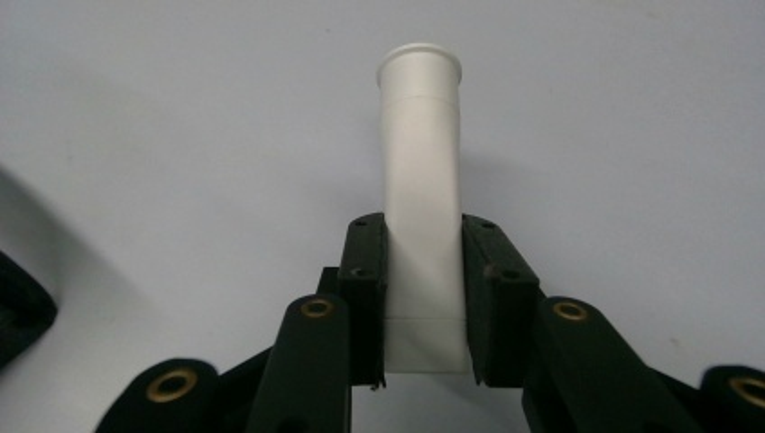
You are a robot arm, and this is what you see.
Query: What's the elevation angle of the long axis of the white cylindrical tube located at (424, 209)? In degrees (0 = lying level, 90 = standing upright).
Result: 12 degrees.
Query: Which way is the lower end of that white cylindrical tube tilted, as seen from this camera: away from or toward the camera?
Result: Toward the camera.
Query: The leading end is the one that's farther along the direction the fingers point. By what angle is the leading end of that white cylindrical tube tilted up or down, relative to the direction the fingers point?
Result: 55 degrees up.
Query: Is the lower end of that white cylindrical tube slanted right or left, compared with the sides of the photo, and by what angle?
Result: 1 degree right.
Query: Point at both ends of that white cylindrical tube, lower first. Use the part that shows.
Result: (425, 372) and (422, 43)
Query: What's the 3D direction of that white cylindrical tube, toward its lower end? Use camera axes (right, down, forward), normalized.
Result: [-0.02, 0.95, -0.30]
